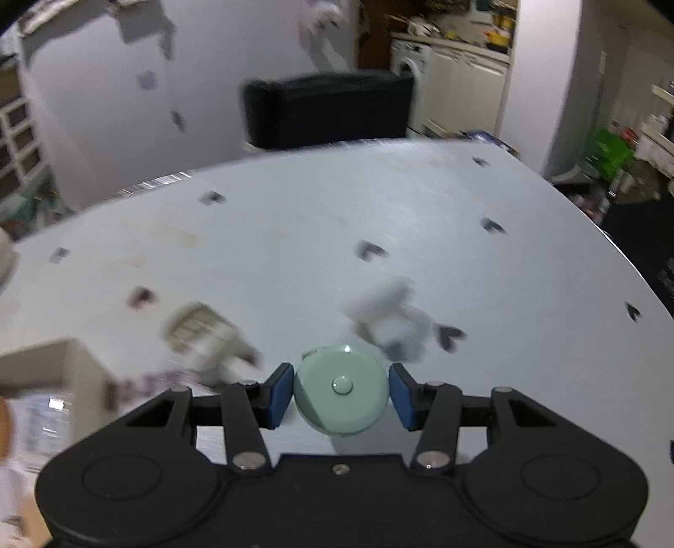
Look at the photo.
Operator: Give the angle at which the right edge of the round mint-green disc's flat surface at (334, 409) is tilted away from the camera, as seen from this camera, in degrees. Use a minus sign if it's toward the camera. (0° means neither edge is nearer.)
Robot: -3
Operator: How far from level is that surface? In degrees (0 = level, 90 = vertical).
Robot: 14°
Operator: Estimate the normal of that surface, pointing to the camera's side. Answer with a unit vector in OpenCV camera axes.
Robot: x=-0.05, y=-0.50, z=-0.87
